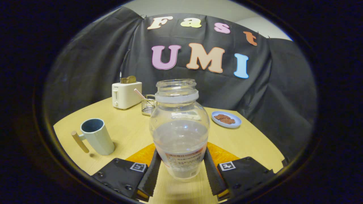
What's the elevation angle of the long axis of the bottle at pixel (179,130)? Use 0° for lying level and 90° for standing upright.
73°
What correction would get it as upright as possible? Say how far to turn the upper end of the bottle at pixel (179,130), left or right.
turn it 12° right
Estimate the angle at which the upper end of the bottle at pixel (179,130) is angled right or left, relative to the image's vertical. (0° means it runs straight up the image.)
5° left
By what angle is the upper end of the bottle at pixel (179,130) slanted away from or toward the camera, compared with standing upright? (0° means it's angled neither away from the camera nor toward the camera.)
12° away from the camera
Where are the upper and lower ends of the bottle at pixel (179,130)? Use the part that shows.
(176,79) and (184,179)
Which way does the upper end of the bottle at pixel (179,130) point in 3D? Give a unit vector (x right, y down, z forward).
(-0.06, -1.00, -0.02)
